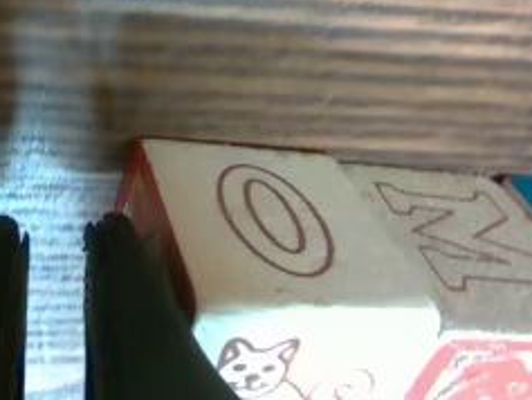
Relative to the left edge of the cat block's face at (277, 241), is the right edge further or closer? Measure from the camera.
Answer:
further
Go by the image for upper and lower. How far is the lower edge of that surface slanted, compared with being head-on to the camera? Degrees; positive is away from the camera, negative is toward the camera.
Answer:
-50
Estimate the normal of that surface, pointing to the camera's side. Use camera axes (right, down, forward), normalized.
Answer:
x=0.31, y=-0.75, z=-0.58
